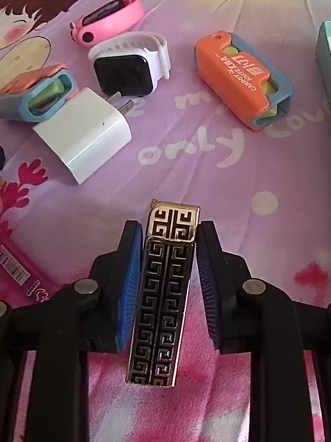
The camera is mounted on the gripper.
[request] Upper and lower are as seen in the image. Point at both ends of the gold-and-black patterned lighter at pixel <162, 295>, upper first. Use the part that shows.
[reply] <175, 203> and <148, 386>
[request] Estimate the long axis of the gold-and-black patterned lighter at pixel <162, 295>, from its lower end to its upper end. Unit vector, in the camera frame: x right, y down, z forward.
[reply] [0.14, -0.99, 0.09]
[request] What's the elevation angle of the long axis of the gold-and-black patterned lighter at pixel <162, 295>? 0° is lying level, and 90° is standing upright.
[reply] 11 degrees
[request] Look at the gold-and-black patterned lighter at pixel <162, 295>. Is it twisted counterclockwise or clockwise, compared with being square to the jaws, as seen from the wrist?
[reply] clockwise
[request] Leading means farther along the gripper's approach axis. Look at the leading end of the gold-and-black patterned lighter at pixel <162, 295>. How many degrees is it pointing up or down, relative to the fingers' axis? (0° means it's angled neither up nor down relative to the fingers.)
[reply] 57 degrees up
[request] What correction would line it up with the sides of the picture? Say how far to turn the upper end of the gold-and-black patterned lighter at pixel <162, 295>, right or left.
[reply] turn it 8 degrees left
